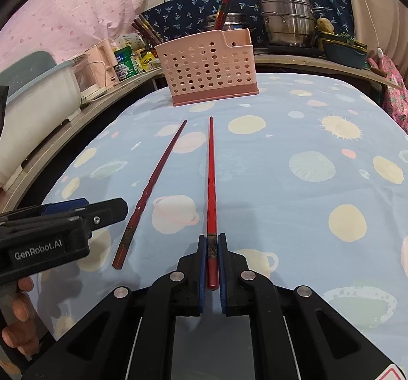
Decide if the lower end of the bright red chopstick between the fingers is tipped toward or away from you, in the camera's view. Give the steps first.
Ends: lower x=212, y=289; upper x=211, y=116
Axis, upper to lower (right, down, forward): [-0.02, 0.70, -0.71]
Result: Toward
